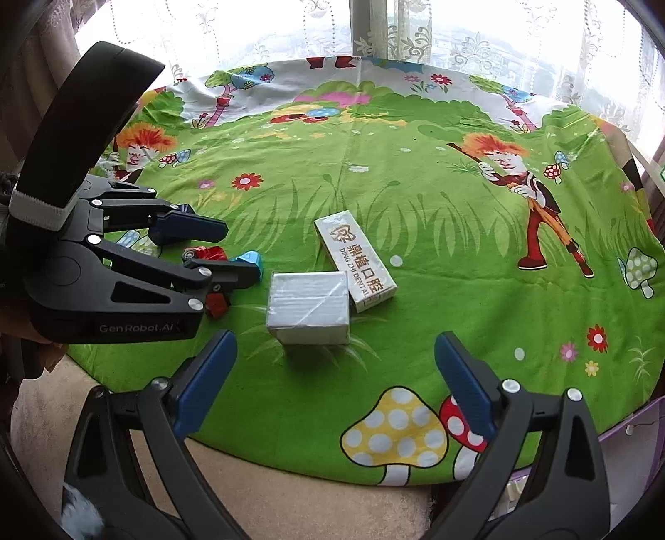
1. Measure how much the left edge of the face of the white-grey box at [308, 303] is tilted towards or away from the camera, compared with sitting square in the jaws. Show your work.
Normal (right, down, forward): [-0.09, -0.50, -0.86]
Line between the fingertips: [1.00, 0.00, -0.01]
Result: away from the camera by 5°
